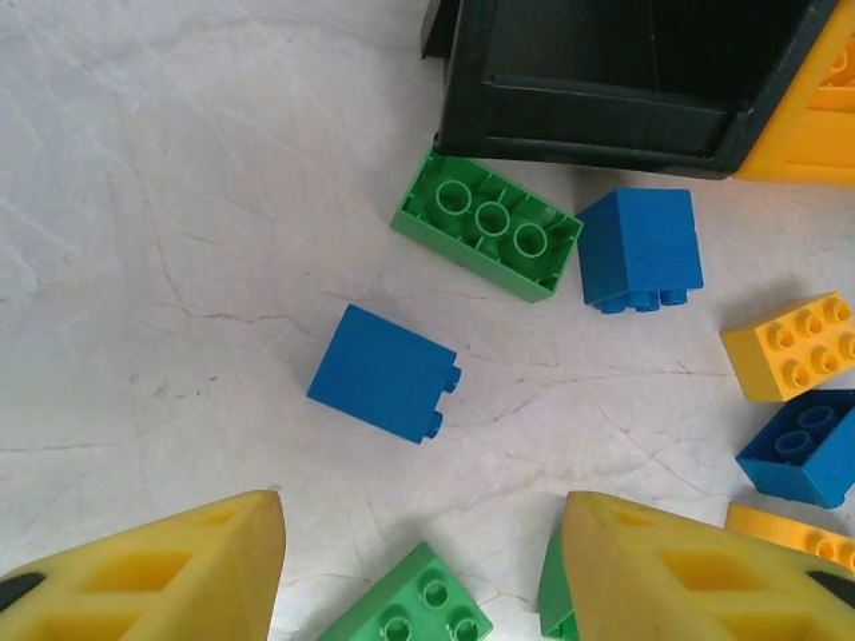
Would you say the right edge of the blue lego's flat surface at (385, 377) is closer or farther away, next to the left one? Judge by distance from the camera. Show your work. Normal (right, down, forward): [0.22, -0.16, -0.96]
Result: farther away
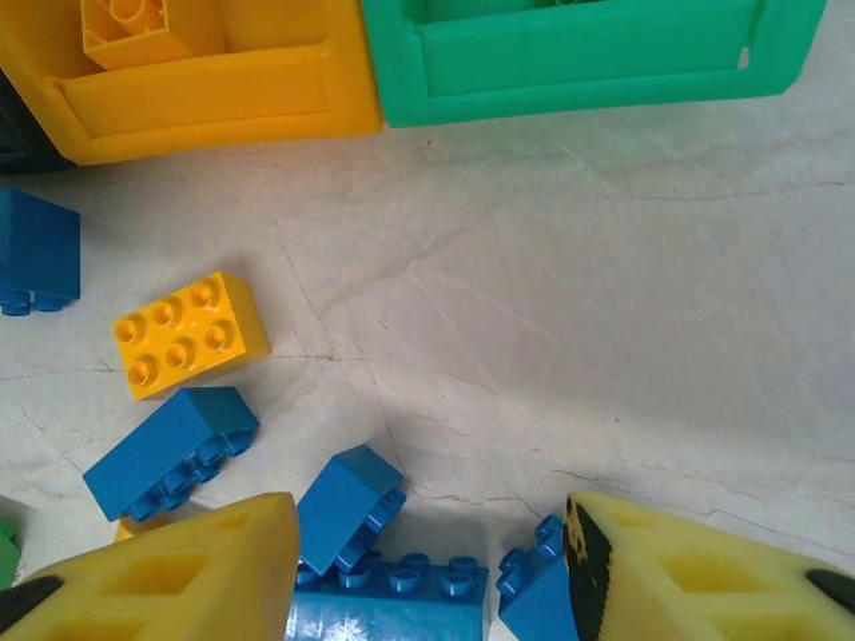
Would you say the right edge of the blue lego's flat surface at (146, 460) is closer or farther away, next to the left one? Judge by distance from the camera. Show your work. Normal (right, down, forward): [-0.19, -0.12, -0.98]
Result: closer
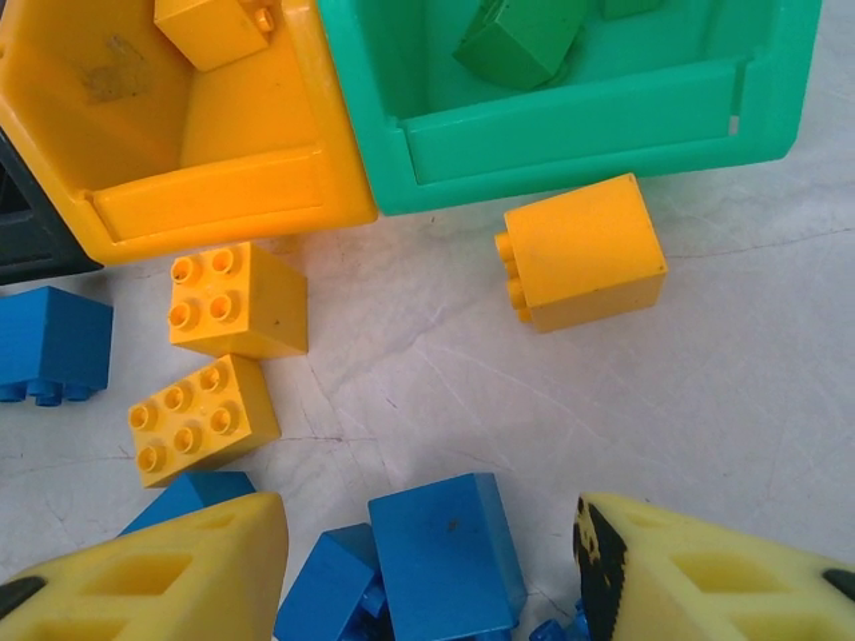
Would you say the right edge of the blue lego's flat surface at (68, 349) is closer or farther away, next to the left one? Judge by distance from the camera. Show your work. Normal (right, down, forward): [0.95, -0.18, -0.24]
Result: farther away
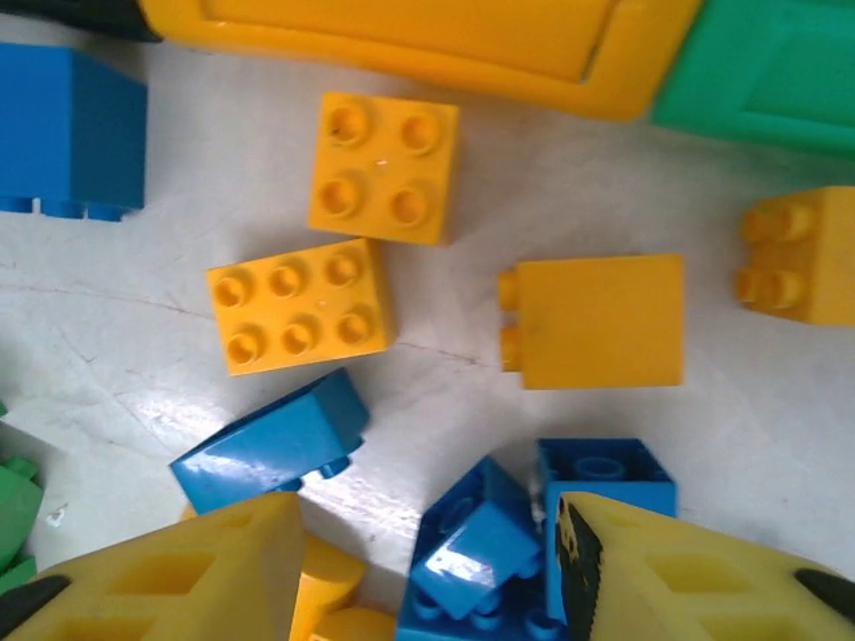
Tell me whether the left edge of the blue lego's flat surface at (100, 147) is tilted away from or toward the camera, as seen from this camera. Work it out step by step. Normal (right, down, forward): [0.99, 0.13, -0.09]
Result: toward the camera
